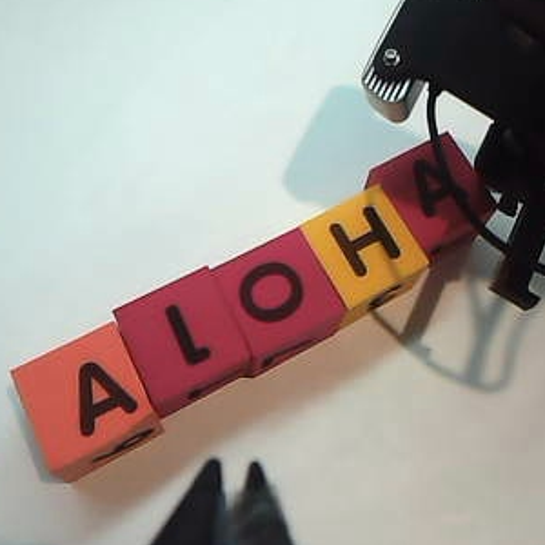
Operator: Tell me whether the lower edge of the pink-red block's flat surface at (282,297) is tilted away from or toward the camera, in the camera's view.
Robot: Toward
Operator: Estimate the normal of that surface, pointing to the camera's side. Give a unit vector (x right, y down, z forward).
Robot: x=0.05, y=-0.28, z=-0.96
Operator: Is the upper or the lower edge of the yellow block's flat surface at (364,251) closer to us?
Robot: Lower
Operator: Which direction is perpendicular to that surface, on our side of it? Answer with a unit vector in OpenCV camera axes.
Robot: x=0.05, y=-0.27, z=-0.96
